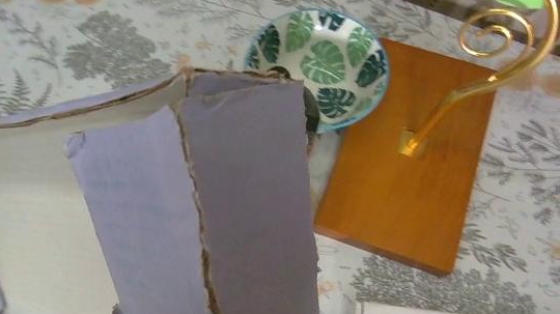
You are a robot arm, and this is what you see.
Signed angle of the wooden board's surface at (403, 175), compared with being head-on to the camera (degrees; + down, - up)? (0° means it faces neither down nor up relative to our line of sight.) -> -26
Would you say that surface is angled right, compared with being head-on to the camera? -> yes
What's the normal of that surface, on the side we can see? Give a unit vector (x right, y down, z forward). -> [0.08, -0.47, -0.88]
